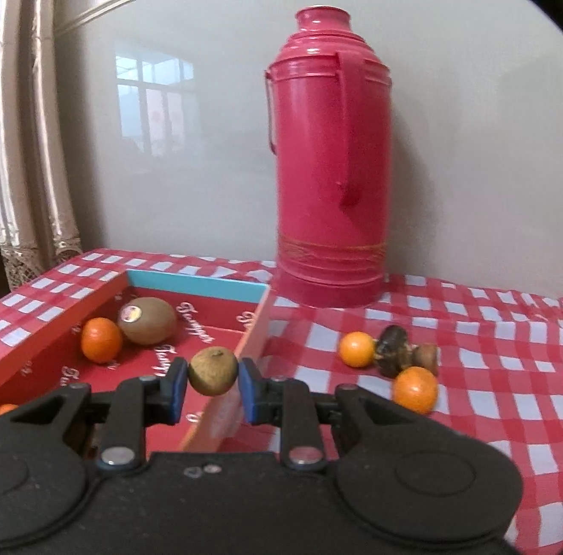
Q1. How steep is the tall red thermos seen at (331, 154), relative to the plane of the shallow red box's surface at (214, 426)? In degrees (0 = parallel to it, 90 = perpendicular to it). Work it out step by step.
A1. Ends: upper (315, 5); lower (326, 308)
Axis, lower to upper (right, down, forward): [0.00, -0.91, -0.41]
Other normal: [0.98, 0.10, -0.17]
Result: 2°

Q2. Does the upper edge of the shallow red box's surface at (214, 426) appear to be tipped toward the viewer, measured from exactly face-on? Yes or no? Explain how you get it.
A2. Normal (right, down, forward): [0.98, 0.10, -0.17]
Result: yes

